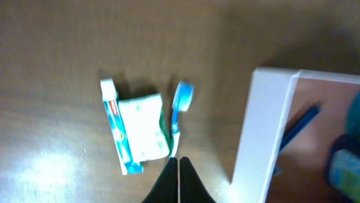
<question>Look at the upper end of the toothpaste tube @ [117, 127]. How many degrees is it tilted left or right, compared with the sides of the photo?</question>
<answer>Left by 15 degrees</answer>
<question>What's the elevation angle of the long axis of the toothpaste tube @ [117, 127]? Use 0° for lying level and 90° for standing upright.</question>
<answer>2 degrees</answer>
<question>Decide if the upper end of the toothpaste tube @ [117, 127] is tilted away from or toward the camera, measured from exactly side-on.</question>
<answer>Toward</answer>
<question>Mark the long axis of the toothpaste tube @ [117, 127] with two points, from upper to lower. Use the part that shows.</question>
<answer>[104, 79] and [130, 177]</answer>
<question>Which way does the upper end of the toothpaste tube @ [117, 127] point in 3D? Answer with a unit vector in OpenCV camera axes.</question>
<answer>[-0.17, -0.96, -0.22]</answer>
